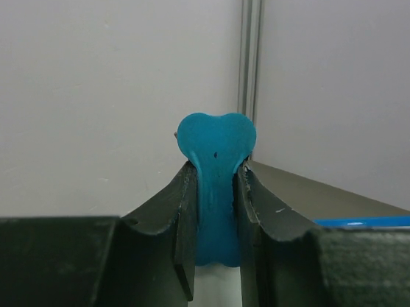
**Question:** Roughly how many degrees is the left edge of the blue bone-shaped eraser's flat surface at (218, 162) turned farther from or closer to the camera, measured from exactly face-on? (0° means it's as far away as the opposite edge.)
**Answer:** farther by 3°

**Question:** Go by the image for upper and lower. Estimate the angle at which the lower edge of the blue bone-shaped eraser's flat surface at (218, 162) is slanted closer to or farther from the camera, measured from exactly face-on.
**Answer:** closer by 8°

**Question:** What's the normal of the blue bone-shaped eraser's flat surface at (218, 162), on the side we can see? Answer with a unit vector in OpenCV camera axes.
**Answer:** (-0.09, -0.18, -0.98)

